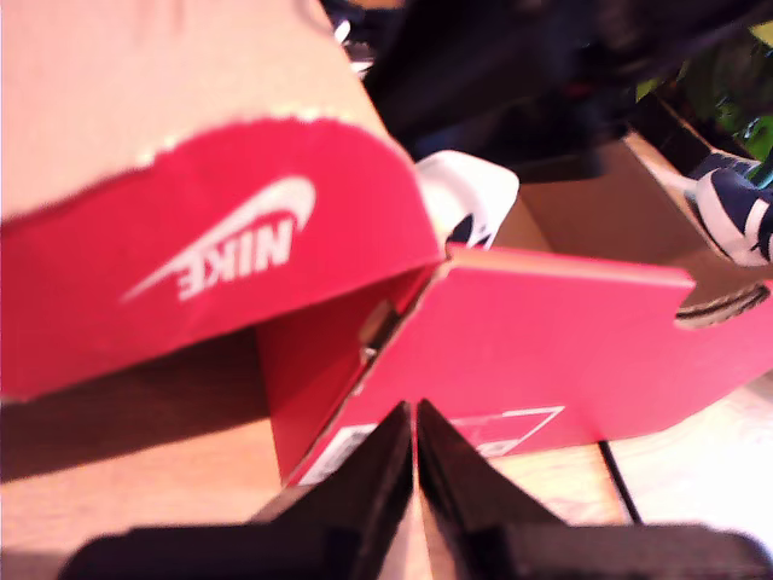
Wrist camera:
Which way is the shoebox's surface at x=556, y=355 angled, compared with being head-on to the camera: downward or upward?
down
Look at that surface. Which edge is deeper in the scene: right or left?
right
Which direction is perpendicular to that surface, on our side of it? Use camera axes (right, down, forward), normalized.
x=0.29, y=0.77, z=-0.56
